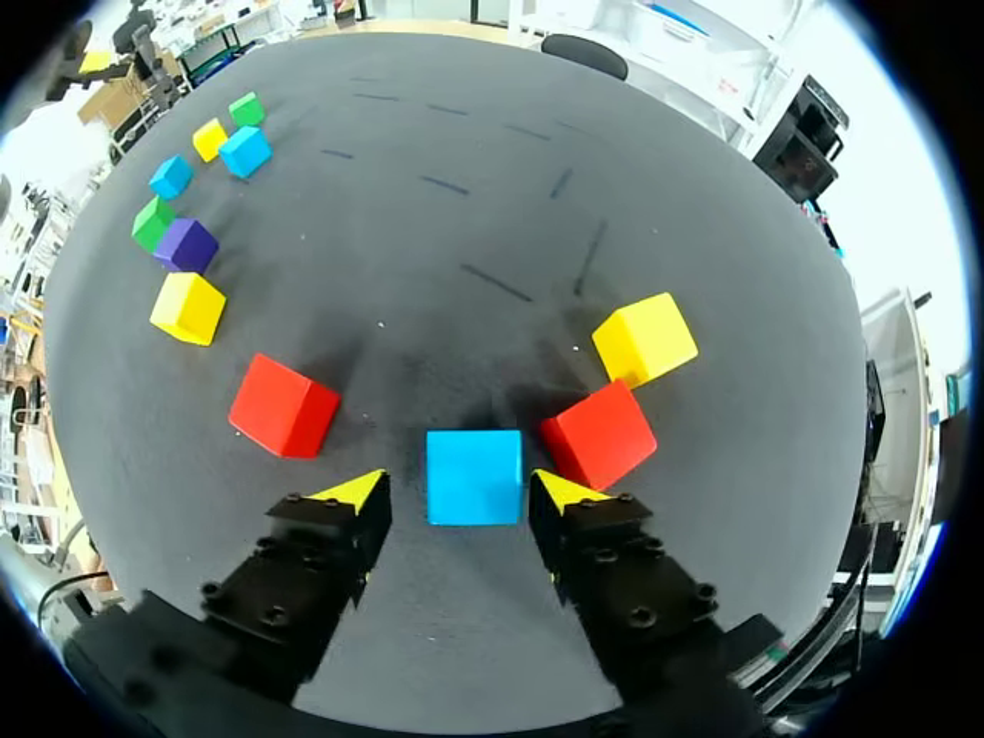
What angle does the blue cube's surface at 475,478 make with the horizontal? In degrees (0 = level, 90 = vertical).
1°
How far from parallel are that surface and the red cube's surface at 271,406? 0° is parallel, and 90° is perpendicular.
2°
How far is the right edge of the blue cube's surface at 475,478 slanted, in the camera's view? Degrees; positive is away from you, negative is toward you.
3
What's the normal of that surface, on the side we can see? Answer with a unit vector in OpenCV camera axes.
(0.09, -0.25, -0.96)
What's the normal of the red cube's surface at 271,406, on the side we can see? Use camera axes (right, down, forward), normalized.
(0.09, -0.28, -0.96)
